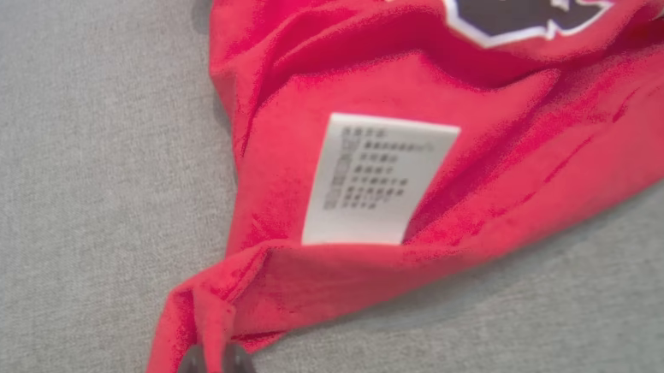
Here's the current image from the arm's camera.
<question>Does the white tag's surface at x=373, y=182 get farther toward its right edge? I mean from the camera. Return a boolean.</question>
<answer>True</answer>
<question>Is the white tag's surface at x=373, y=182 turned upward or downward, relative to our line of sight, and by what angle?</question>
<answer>Down by 38 degrees.</answer>
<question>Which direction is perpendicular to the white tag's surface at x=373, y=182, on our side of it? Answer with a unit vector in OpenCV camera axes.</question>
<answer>[0.14, 0.60, -0.79]</answer>
